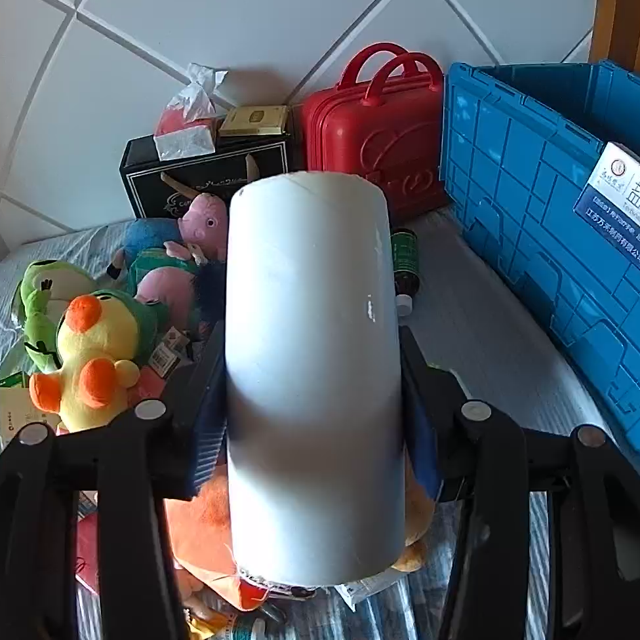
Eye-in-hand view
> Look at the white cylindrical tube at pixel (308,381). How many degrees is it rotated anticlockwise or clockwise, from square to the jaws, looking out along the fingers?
Anticlockwise by 3 degrees.
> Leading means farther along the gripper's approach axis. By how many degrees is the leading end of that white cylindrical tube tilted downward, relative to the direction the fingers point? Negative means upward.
-57
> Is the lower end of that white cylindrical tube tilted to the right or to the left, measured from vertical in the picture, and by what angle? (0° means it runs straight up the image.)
To the right by 2 degrees.
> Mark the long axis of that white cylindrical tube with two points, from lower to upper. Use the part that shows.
(316,586) and (301,172)
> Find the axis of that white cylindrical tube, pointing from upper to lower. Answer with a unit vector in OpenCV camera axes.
x=0.04, y=1.00, z=-0.09
